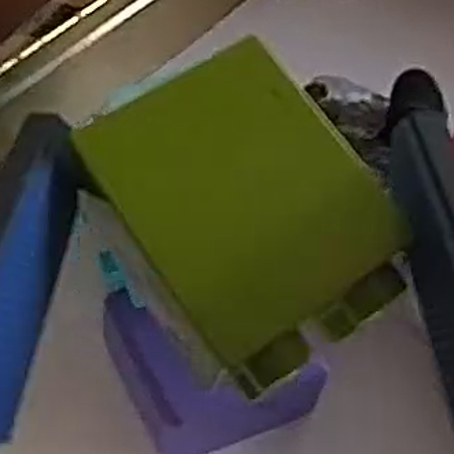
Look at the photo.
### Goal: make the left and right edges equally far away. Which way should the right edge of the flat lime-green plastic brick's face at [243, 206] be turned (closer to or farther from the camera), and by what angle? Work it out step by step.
Normal (right, down, forward): (0.02, -0.33, -0.95)
Result: turn it closer to the camera by 2 degrees

